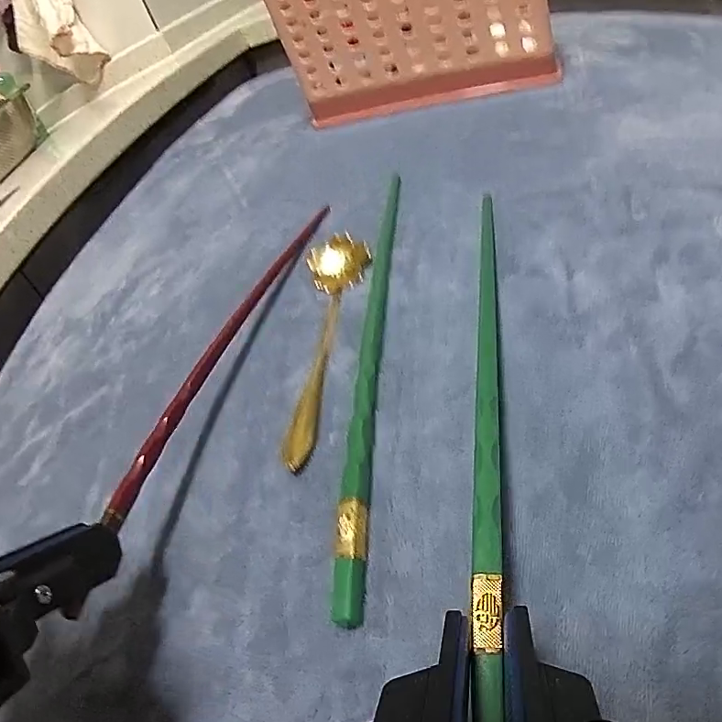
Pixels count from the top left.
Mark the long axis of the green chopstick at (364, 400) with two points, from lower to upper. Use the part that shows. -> (347, 628) and (396, 174)
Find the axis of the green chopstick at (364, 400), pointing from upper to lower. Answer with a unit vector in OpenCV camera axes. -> x=-0.09, y=0.73, z=-0.68
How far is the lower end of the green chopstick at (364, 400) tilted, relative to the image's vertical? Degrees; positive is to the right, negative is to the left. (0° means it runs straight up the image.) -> -6
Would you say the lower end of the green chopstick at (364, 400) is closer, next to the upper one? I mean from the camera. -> Yes
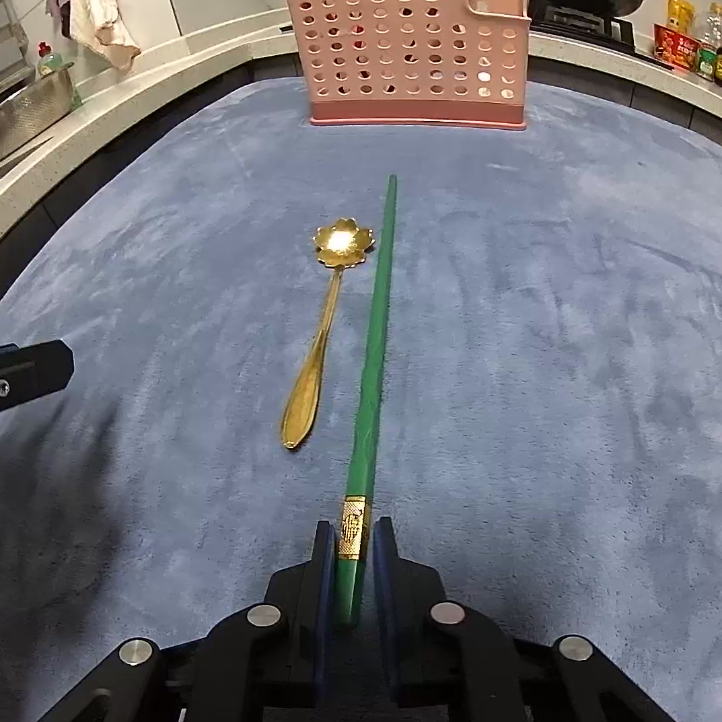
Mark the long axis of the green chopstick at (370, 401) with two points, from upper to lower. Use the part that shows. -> (393, 174) and (343, 628)
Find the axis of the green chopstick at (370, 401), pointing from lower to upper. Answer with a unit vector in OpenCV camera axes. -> x=0.10, y=-0.78, z=0.61
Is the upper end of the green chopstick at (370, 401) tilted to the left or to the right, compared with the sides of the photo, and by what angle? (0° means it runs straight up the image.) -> To the right by 6 degrees
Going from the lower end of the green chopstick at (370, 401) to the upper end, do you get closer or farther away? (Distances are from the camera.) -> Farther away
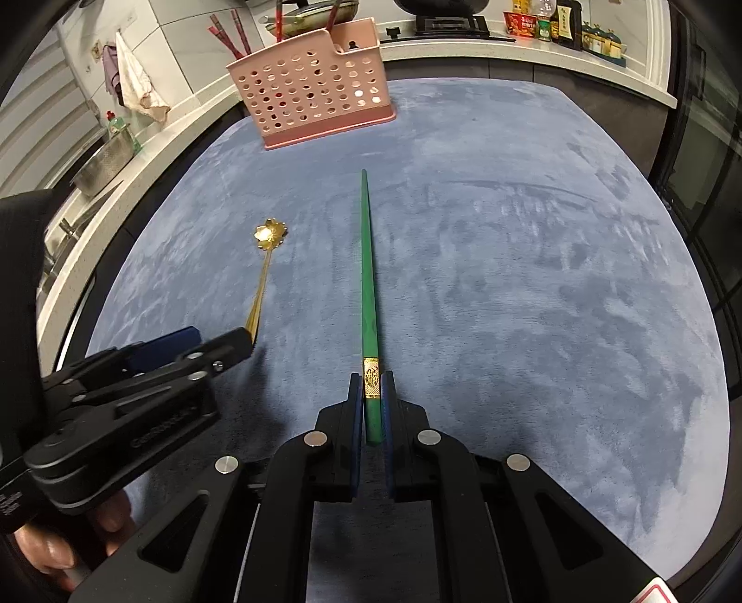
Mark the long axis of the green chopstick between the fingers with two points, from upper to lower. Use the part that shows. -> (363, 169) and (375, 445)
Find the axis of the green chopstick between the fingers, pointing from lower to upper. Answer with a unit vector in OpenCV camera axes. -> x=-0.04, y=-0.74, z=0.67
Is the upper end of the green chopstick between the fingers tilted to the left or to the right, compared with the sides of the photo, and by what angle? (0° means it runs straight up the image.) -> To the left by 2 degrees
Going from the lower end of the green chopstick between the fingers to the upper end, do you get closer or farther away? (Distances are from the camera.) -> Farther away
